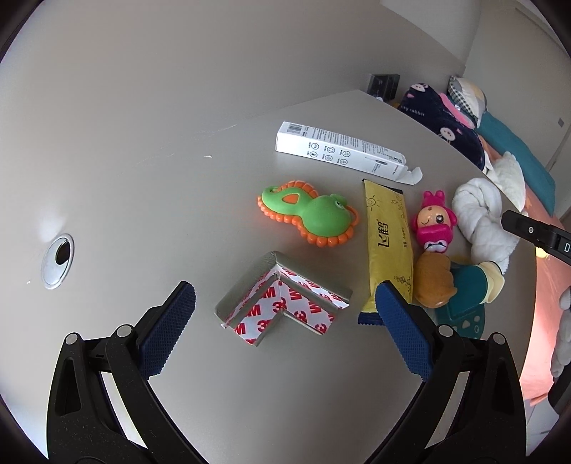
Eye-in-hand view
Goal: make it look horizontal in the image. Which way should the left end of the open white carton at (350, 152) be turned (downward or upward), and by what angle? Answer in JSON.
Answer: {"turn": "down", "degrees": 17}
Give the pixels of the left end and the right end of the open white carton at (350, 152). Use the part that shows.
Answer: (276, 133) and (421, 178)
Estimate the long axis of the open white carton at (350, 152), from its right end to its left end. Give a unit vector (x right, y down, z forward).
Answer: (-0.96, -0.26, 0.05)
